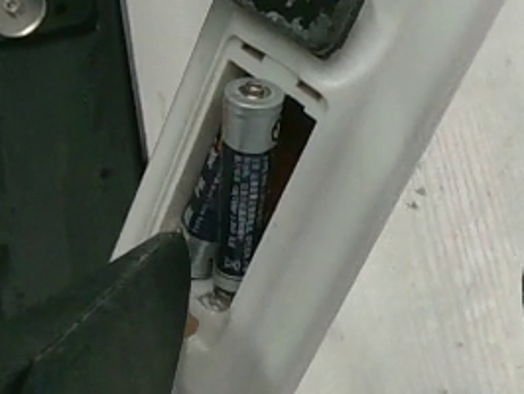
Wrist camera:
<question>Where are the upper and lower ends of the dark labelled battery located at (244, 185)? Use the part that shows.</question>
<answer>(255, 79) and (233, 292)</answer>
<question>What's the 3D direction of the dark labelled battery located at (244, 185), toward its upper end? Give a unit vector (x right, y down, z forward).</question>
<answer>(0.09, -0.82, -0.56)</answer>
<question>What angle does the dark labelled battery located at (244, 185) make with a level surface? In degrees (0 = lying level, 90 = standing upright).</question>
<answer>47 deg</answer>
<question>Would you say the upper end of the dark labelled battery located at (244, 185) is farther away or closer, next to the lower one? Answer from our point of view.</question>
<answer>Closer</answer>
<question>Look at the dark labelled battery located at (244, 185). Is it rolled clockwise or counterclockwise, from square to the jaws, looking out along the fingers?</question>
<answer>CW</answer>
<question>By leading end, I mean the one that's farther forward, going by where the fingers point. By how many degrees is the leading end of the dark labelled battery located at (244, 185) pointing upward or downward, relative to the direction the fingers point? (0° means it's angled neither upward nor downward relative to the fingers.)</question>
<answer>Up by 71 deg</answer>
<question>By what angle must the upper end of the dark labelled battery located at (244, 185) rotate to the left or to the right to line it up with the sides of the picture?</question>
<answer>Turn it left by 6 deg</answer>
